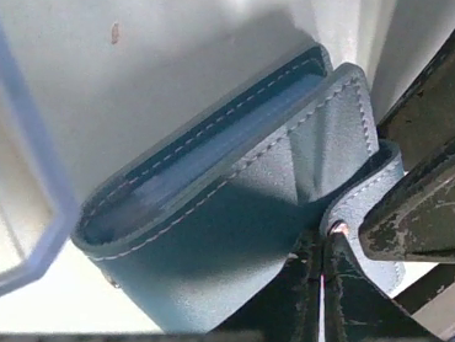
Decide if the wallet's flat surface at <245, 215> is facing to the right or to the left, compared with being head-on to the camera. to the right
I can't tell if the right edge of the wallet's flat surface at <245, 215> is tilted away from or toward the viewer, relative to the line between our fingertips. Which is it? away from the viewer
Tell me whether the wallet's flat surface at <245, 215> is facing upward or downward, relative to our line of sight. downward
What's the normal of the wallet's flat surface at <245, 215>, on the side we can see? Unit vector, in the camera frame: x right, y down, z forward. (0.49, 0.41, -0.77)
